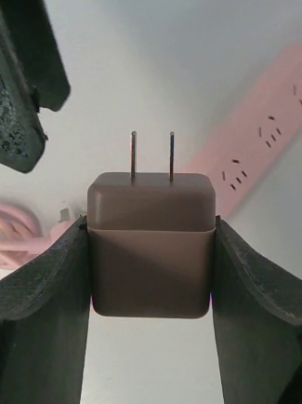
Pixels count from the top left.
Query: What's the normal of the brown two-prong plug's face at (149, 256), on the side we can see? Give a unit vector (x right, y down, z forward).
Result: x=-0.04, y=0.30, z=-0.95
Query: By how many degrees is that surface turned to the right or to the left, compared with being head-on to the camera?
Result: To the left by 2 degrees.
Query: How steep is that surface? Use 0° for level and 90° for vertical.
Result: 23 degrees.
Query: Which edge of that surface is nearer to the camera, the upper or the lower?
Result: The upper edge.
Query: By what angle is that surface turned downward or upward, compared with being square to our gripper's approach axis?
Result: Upward by 36 degrees.
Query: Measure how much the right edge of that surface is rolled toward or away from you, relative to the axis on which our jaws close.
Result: Toward me by 1 degree.
